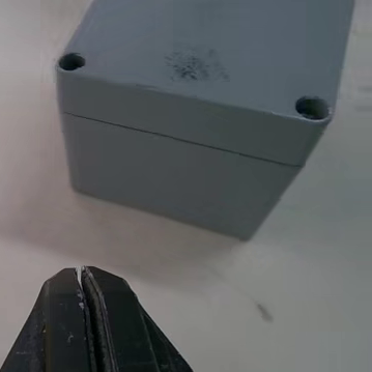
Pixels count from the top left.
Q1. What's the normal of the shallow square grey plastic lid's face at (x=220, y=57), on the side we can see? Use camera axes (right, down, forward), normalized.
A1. x=0.16, y=-0.58, z=-0.80

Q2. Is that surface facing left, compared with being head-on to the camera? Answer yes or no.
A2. no

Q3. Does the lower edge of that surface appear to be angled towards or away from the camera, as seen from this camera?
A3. towards the camera

